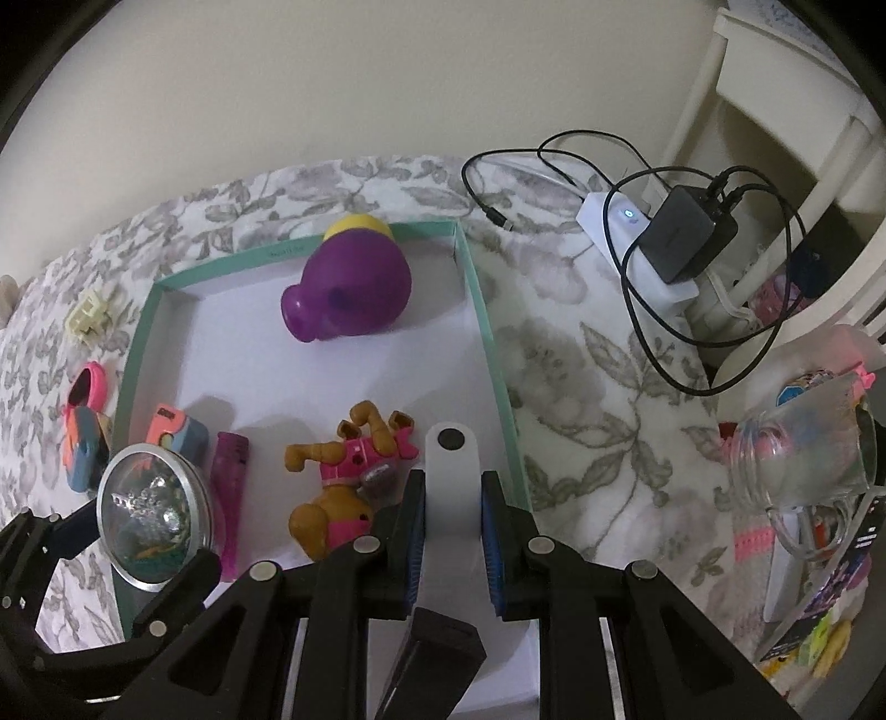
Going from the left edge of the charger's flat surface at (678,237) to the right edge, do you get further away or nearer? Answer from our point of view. Nearer
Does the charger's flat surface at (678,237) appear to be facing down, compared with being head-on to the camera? Yep
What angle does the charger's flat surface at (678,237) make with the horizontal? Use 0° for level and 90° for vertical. 88 degrees
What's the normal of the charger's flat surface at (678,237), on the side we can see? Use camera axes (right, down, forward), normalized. [-0.90, 0.37, -0.22]
